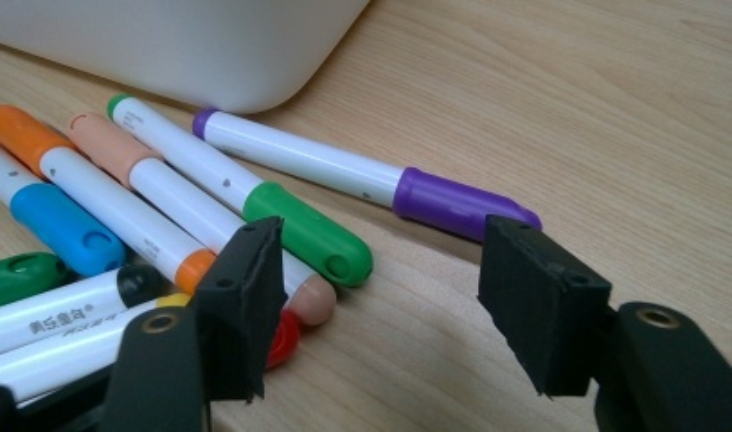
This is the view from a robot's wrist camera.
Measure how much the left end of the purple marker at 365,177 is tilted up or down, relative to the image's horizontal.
18° up.

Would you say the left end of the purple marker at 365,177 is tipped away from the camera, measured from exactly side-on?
Yes.

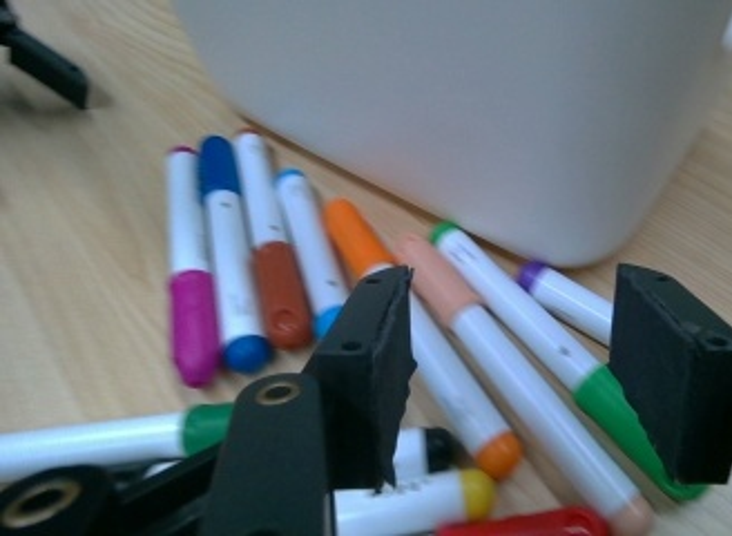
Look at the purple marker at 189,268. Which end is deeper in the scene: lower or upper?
Upper.

